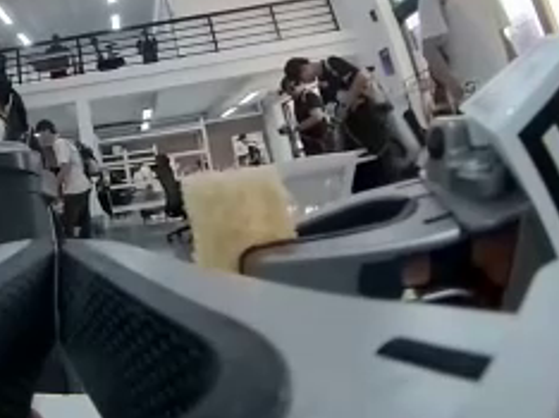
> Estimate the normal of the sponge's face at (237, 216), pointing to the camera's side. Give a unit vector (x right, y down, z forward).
x=0.51, y=-0.06, z=-0.86
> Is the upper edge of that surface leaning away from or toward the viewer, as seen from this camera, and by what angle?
2° away.
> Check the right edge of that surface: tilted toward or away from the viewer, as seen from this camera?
Away.
